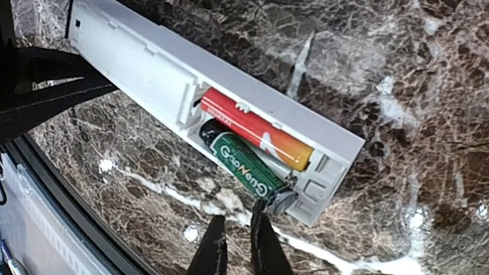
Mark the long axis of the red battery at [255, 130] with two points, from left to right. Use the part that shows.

[203, 96] and [308, 163]

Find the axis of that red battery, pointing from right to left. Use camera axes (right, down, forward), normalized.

x=-0.77, y=-0.52, z=0.36

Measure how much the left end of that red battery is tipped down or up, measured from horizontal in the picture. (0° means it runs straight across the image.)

33 deg up

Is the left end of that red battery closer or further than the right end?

further

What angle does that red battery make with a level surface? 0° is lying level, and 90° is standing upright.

2 deg

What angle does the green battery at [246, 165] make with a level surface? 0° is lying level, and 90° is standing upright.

15 deg

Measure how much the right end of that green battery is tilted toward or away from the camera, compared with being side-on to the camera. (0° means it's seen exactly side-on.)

29 deg toward

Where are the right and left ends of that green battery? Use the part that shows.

[288, 207] and [204, 123]

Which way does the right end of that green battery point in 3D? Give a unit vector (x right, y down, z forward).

x=0.62, y=0.59, z=-0.52

